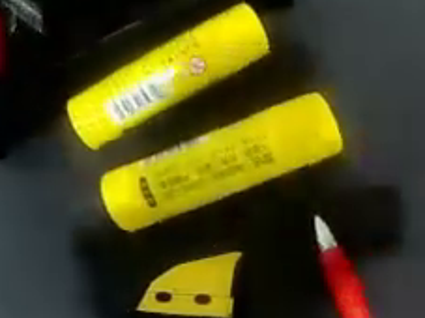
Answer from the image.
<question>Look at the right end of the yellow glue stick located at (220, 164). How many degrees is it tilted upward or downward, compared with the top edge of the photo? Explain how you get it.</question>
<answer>Ends: right (334, 117); left (106, 209)
Result: 22° upward.</answer>
